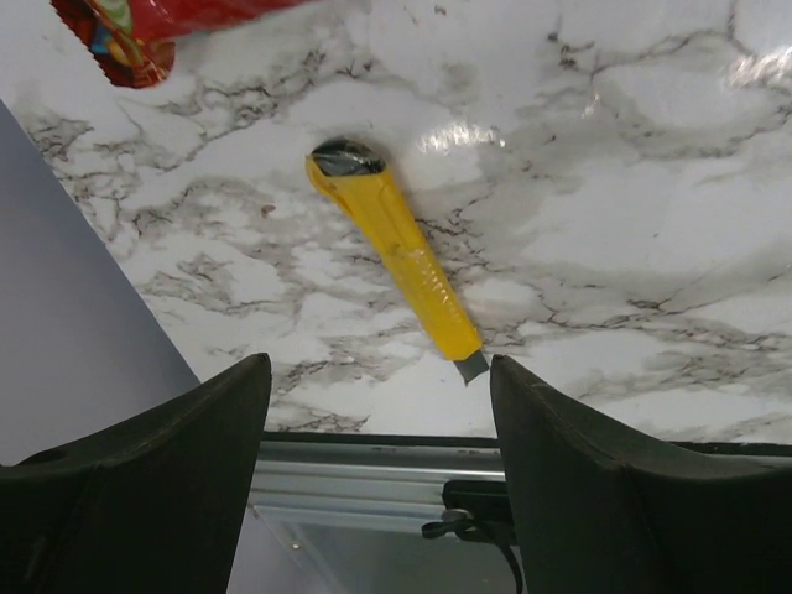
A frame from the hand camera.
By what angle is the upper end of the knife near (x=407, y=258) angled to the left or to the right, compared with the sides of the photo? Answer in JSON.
{"direction": "left", "degrees": 32}
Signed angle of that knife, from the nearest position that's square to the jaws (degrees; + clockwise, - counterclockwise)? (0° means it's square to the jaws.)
-29
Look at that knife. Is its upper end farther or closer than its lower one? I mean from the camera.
Closer
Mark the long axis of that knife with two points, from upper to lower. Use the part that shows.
(x=332, y=136) and (x=479, y=375)
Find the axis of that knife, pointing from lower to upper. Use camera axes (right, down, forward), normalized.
[-0.48, -0.72, -0.50]
